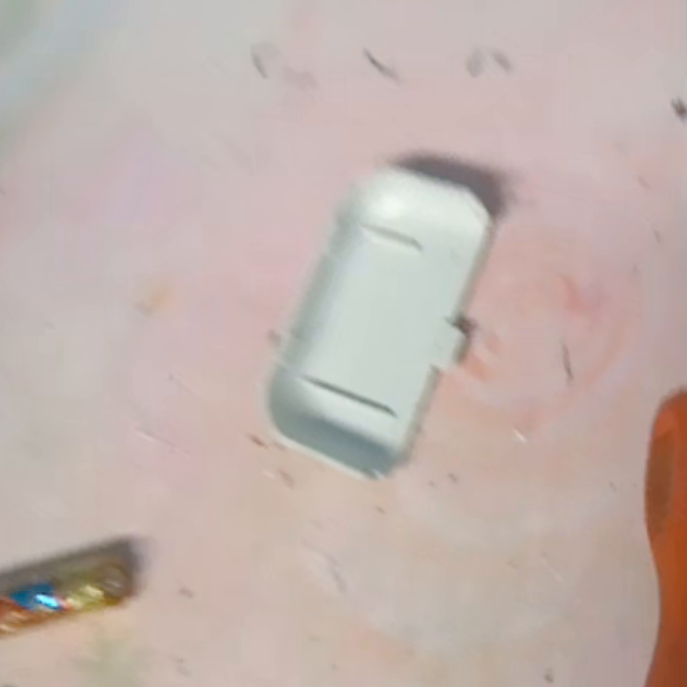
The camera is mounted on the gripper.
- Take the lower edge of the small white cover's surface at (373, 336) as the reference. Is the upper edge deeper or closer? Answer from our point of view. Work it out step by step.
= Normal (right, down, forward): (-0.52, -0.26, -0.82)
Result: Deeper.
